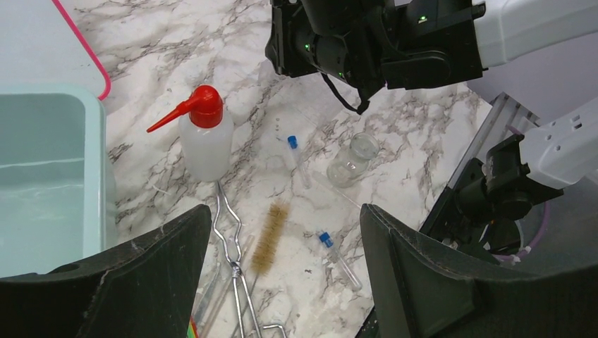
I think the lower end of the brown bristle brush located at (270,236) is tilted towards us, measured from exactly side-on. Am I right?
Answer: yes
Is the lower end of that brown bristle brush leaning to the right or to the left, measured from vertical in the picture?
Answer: left
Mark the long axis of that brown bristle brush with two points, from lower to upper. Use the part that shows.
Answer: (257,273) and (282,201)
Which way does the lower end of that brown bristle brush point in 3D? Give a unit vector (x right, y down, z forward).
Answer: [-0.29, 0.85, -0.43]
